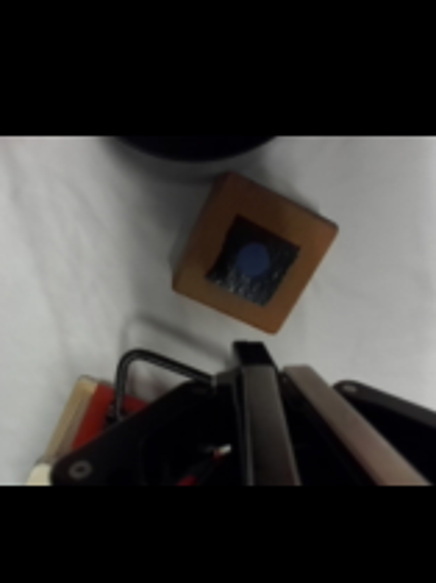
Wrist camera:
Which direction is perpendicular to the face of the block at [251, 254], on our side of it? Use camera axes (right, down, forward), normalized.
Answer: (0.11, 0.26, -0.96)
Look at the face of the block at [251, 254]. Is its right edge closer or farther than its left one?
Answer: farther
